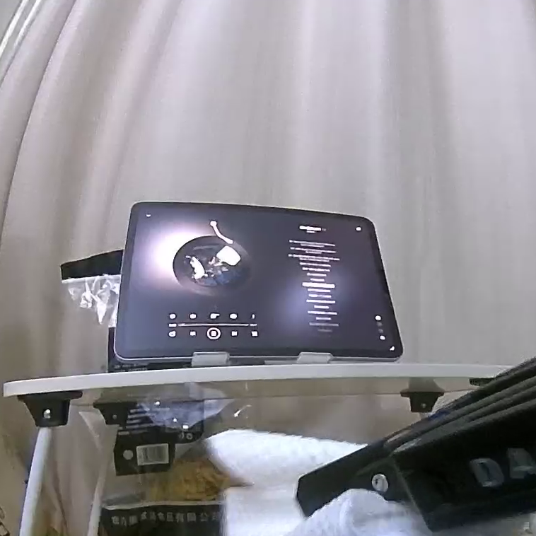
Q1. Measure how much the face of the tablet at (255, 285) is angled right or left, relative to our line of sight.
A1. right by 13 degrees

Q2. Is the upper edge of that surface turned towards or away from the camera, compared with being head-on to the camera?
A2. away from the camera

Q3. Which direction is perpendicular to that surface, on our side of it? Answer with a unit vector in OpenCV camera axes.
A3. [0.20, -0.65, -0.73]

